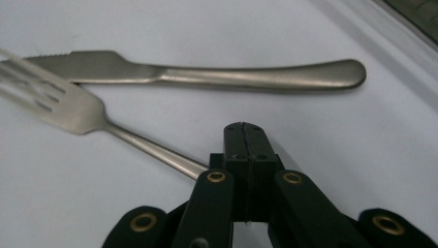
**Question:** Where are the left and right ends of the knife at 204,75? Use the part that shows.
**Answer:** 27,66 and 364,83

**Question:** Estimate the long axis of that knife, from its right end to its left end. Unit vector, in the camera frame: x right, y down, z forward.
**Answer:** [-1.00, -0.06, 0.04]

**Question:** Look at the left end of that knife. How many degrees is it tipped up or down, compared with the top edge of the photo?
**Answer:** Up by 3 degrees

